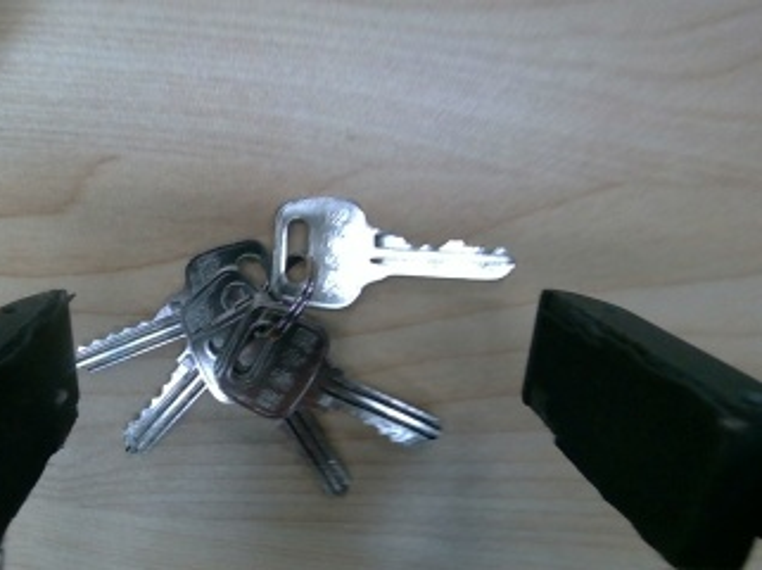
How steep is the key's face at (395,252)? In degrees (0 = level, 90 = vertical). 3°
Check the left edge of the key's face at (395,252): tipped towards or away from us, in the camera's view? towards us
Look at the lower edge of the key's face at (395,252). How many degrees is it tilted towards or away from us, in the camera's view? away from us by 2°
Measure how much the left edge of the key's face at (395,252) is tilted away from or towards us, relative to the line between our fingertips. away from us by 3°
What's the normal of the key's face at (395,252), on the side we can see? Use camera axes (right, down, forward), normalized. [0.19, 0.09, -0.98]
